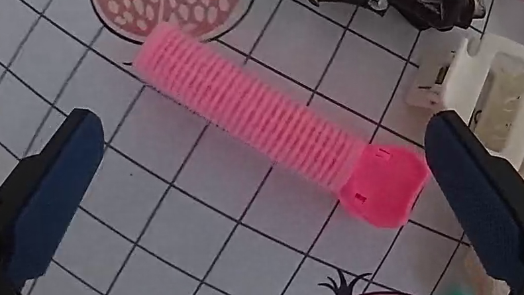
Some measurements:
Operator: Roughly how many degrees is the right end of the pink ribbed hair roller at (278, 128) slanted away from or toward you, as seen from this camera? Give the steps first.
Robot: Ends: right (416, 205); left (145, 41)
Axis, left to right (right, down, forward): x=0.84, y=0.53, z=-0.03
Result: 2 degrees toward me.
